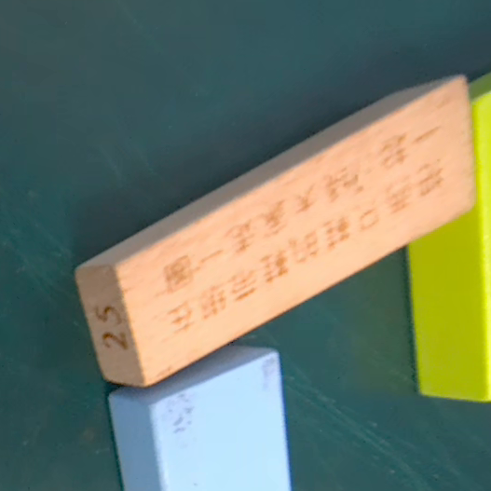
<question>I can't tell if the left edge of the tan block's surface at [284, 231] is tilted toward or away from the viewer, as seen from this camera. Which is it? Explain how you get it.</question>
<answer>Normal (right, down, forward): x=0.68, y=0.04, z=-0.73
Result: Toward</answer>
